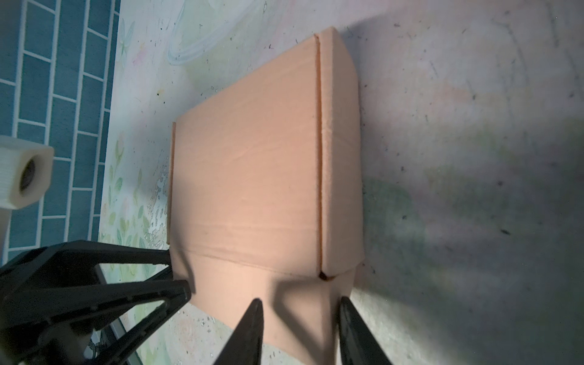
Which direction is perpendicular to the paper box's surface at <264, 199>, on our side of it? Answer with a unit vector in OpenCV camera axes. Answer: [-0.62, -0.09, -0.78]
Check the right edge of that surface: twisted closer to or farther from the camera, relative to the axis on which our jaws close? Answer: closer
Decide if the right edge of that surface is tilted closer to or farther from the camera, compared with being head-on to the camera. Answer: closer
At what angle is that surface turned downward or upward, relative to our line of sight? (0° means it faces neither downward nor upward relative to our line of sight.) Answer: up by 3°
